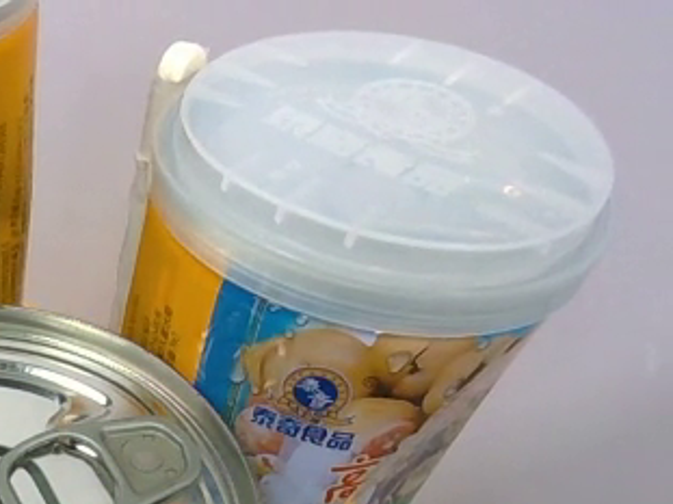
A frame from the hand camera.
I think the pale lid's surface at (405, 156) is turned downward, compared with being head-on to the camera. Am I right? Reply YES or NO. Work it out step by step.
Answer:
Normal (right, down, forward): x=0.28, y=-0.75, z=-0.59
Result: NO
